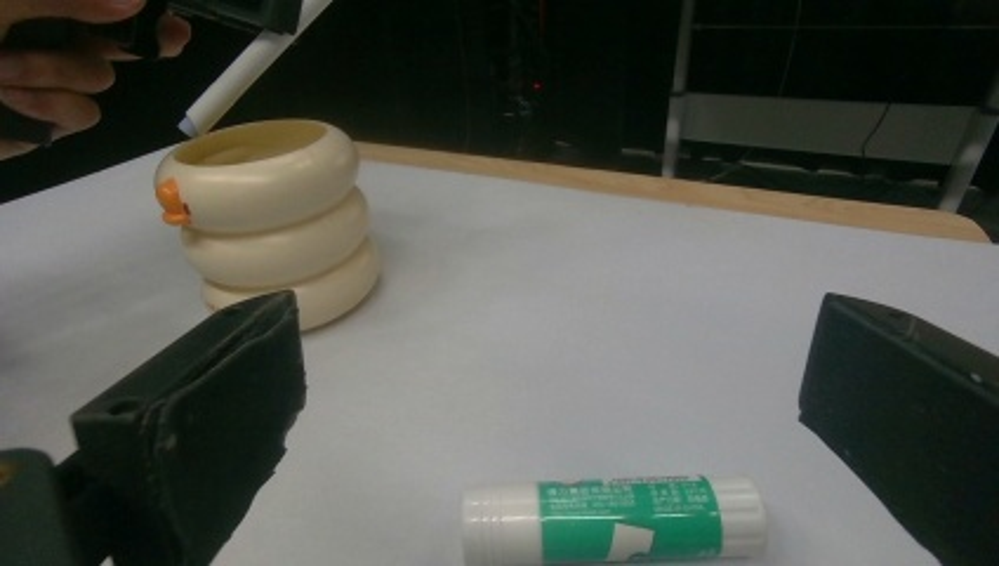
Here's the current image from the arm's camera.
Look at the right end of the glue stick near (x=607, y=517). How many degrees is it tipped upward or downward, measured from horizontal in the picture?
0 deg.
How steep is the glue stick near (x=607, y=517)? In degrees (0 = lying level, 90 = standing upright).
0 deg.
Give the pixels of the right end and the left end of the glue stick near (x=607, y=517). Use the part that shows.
(x=765, y=516) and (x=462, y=517)
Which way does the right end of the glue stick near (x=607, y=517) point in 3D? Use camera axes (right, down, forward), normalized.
[1.00, -0.03, -0.06]
